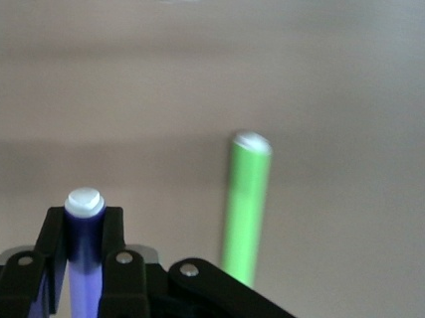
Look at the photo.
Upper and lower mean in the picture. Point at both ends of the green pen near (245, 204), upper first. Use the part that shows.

(255, 132) and (235, 282)

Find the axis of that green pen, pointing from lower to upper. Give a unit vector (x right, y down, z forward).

[0.11, -0.89, -0.44]

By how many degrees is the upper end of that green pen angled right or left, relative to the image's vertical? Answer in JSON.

{"direction": "right", "degrees": 8}

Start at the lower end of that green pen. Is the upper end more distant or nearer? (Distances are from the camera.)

nearer

